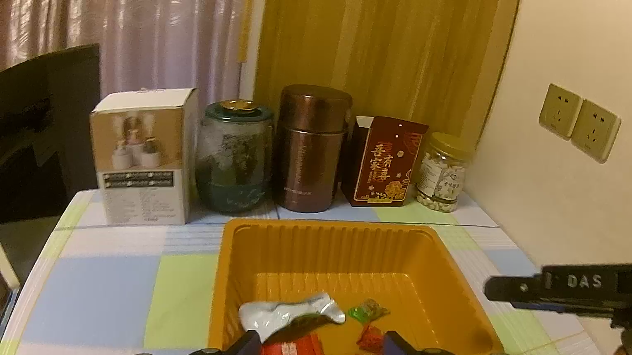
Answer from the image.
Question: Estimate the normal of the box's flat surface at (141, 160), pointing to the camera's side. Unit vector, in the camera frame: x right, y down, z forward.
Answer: [0.21, 0.45, -0.87]

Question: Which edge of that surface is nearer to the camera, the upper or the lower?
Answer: the upper edge

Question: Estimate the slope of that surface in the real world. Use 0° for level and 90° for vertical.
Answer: 89 degrees

